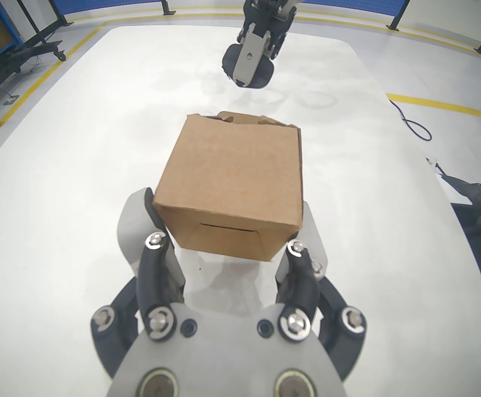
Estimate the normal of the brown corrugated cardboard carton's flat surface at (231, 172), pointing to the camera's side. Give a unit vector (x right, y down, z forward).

[0.09, -0.54, -0.83]

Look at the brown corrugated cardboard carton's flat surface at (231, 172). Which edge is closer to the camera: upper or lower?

Lower

